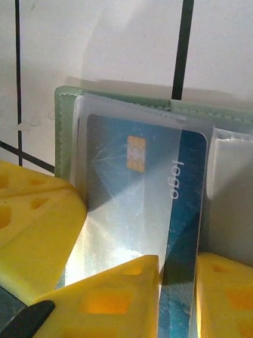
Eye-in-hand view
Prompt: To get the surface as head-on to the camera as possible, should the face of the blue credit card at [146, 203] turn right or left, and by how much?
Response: turn it right by 42 degrees

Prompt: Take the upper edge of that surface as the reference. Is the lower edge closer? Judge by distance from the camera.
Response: no

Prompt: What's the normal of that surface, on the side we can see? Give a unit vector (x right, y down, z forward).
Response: [-0.70, 0.15, -0.69]

